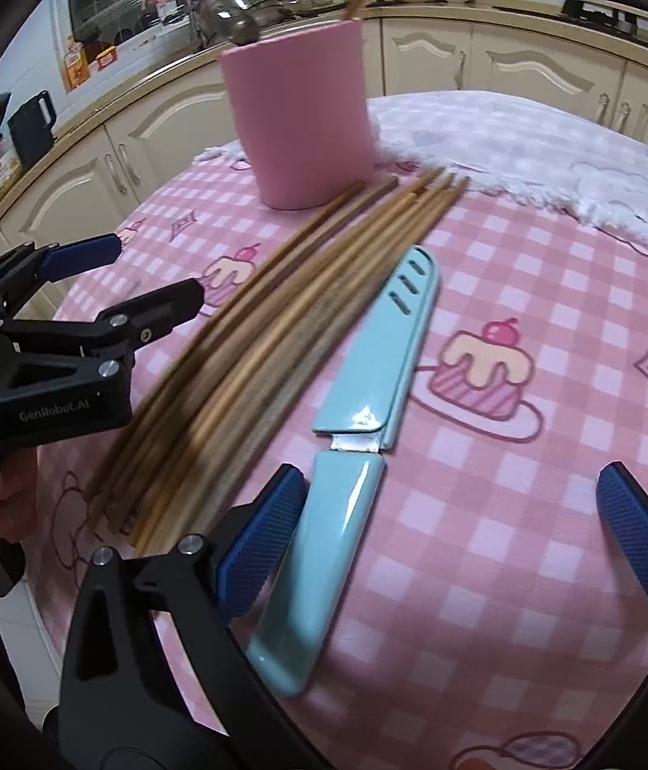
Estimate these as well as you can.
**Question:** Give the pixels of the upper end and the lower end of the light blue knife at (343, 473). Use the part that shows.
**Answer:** (429, 251) and (278, 695)

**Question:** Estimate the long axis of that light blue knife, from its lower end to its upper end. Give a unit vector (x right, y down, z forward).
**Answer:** [0.38, -0.83, 0.40]

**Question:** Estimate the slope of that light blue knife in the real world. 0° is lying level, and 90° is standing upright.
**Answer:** 3°

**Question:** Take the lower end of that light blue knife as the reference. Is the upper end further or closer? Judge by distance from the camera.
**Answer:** Further

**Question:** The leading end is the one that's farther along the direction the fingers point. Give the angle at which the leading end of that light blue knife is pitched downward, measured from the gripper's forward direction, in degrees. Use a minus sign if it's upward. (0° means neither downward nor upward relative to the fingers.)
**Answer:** -41

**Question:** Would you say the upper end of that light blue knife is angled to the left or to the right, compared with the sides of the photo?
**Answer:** To the right

